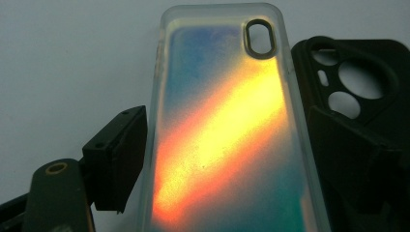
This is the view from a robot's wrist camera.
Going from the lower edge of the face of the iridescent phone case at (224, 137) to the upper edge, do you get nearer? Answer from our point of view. no
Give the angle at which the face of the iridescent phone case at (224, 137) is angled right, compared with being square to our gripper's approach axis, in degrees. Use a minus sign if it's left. -4
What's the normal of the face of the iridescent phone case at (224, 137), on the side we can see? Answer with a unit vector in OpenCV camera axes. [-0.05, -0.35, -0.93]
